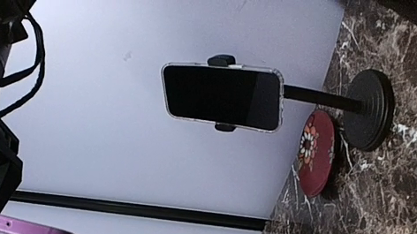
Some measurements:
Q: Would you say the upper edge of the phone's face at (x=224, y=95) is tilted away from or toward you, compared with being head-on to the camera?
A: Toward.
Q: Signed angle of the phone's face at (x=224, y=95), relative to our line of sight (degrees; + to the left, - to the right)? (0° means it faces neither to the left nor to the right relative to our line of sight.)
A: 22
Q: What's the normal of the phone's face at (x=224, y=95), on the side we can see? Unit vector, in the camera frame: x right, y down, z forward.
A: [-0.41, 0.38, -0.83]
